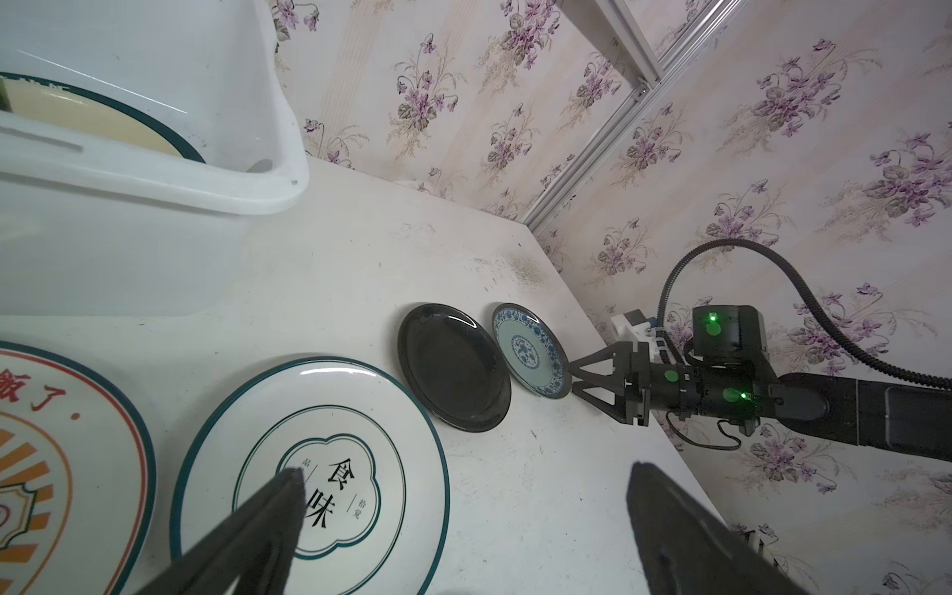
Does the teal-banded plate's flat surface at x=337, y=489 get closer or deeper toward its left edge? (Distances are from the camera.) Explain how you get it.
Normal (right, down, forward): x=0.61, y=-0.60, z=-0.52
Result: closer

